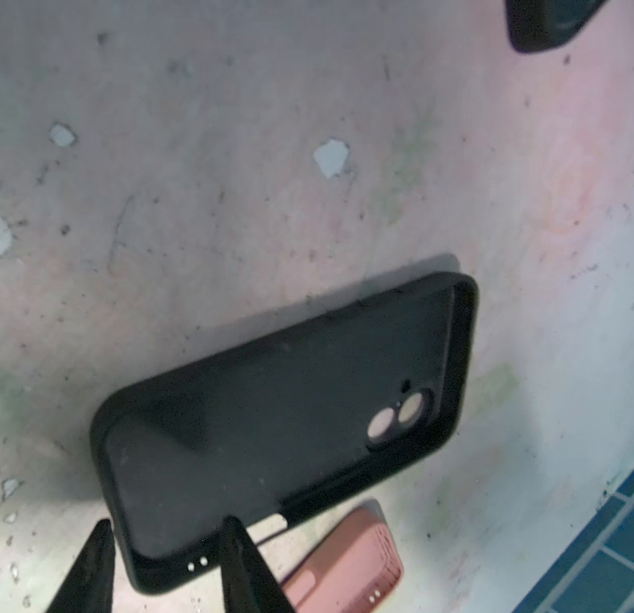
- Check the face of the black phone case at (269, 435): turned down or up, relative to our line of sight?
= down
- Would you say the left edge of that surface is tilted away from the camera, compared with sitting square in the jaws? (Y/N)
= N
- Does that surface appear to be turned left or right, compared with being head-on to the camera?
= right
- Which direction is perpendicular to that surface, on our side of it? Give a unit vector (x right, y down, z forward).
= [0.68, 0.29, -0.67]
